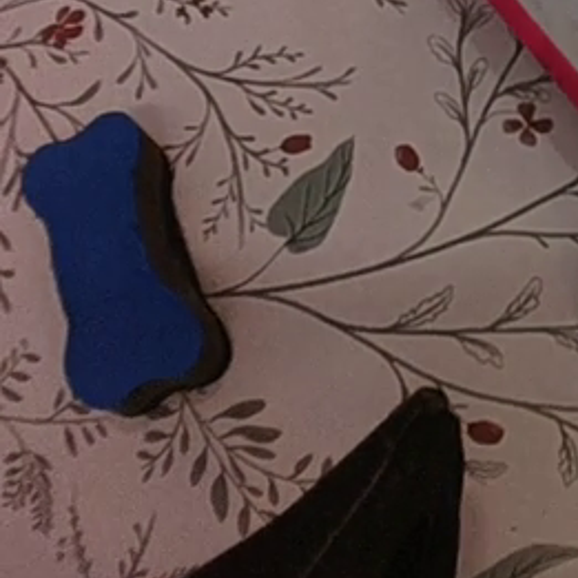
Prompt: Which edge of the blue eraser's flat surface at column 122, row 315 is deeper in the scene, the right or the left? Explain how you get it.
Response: Normal (right, down, forward): [-0.28, -0.15, -0.95]
Result: left

